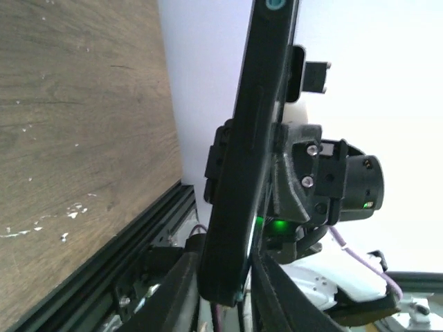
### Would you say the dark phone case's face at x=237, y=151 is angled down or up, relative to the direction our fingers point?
up

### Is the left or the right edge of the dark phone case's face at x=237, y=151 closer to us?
the right edge

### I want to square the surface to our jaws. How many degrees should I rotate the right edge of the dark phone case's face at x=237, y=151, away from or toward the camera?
turn it away from the camera by 14 degrees

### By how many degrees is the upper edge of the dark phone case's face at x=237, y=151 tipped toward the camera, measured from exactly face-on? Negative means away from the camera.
-7

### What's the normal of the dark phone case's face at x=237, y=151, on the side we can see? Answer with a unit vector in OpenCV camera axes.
[-0.25, -0.07, -0.97]

